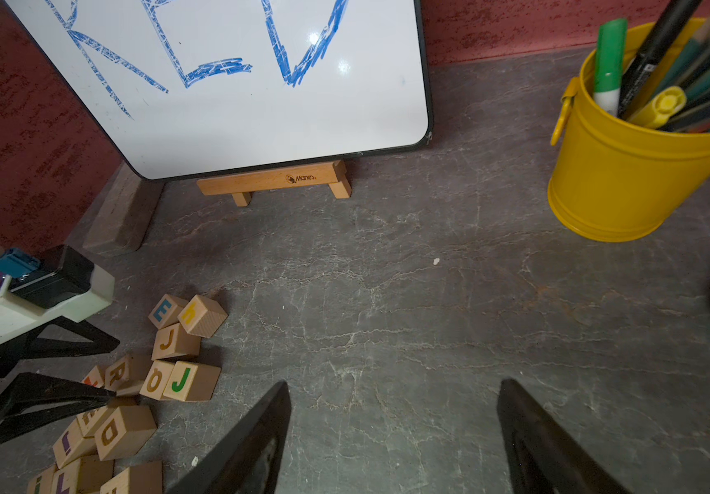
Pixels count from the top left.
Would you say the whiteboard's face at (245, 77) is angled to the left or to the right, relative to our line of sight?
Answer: To the left
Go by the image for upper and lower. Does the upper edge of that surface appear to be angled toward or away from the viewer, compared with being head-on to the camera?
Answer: Toward the viewer
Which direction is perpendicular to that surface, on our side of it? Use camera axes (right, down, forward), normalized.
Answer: x=-0.31, y=0.65, z=-0.70
